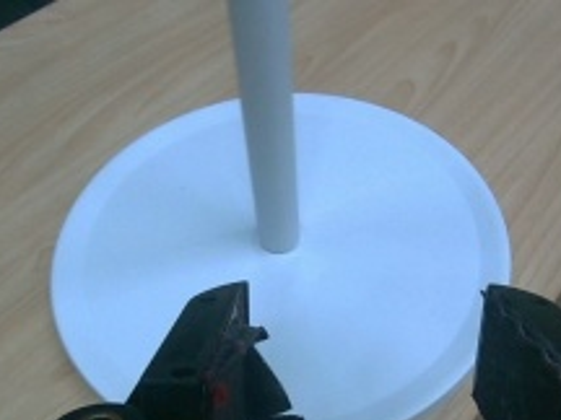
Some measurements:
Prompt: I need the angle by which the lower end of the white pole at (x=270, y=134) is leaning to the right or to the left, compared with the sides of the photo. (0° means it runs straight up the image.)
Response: 4 deg right.

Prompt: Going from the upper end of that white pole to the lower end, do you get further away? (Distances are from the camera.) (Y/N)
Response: Y

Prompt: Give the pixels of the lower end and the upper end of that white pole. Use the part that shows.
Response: (x=279, y=253) and (x=259, y=0)

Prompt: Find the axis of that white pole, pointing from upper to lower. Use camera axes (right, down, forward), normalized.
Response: [0.05, 0.70, 0.71]

